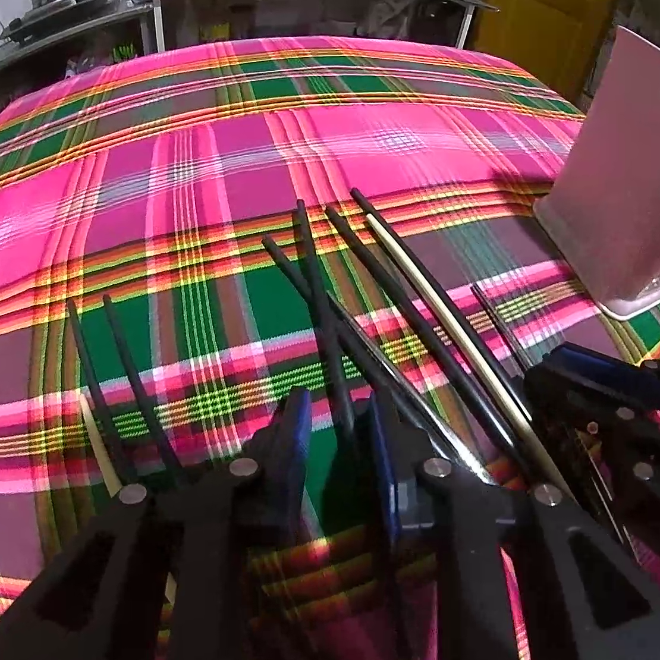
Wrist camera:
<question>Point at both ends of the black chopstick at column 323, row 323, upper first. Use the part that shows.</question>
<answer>column 298, row 199 and column 349, row 447</answer>
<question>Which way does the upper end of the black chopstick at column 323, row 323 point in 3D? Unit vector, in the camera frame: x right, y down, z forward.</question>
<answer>x=-0.19, y=-0.87, z=0.46</answer>
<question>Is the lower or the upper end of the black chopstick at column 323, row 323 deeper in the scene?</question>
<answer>Upper.</answer>
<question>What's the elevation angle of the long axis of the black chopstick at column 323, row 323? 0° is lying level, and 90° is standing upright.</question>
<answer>0 degrees.</answer>
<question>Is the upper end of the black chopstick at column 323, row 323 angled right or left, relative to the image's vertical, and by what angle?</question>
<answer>12 degrees left.</answer>
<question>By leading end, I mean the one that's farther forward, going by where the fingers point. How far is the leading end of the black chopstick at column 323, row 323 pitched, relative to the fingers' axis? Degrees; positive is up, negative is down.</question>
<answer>43</answer>
